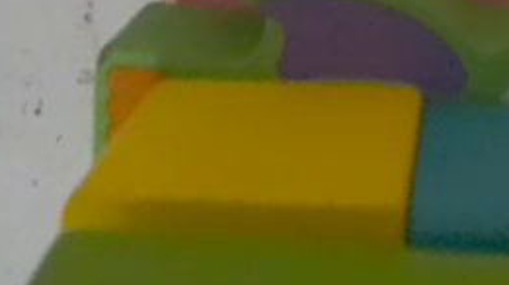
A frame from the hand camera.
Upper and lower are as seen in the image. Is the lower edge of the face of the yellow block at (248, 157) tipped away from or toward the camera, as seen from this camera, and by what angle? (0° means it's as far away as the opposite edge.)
Toward the camera by 64 deg
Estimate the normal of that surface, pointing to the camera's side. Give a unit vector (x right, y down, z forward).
x=-0.05, y=-0.90, z=-0.42
